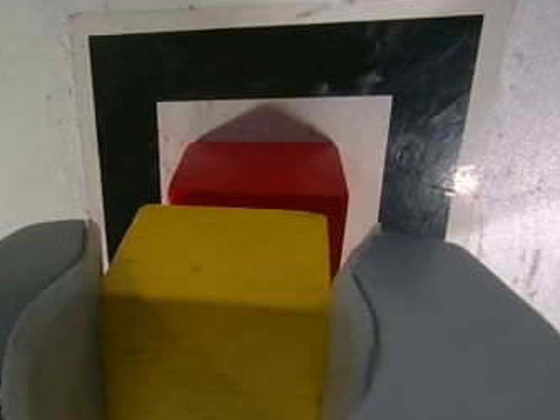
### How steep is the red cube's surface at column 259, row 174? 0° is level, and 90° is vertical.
90 degrees

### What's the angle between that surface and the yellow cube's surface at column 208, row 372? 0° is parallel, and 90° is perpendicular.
83 degrees

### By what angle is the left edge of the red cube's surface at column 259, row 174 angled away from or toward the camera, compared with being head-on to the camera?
5 degrees toward

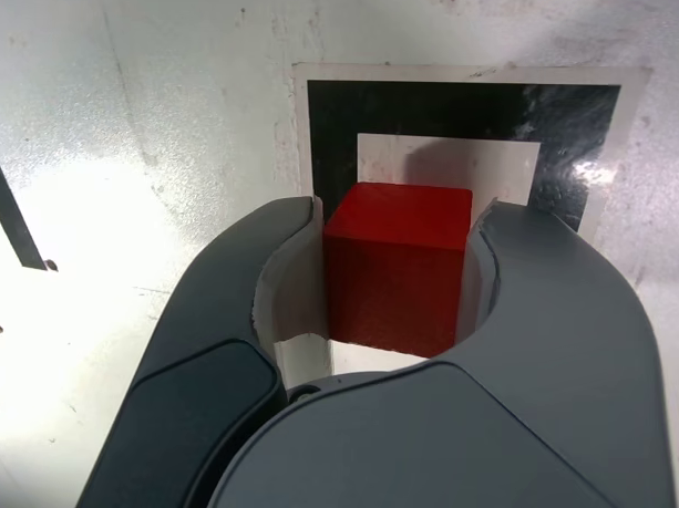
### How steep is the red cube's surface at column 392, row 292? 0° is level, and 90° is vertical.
10 degrees

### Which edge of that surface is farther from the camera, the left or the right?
Left

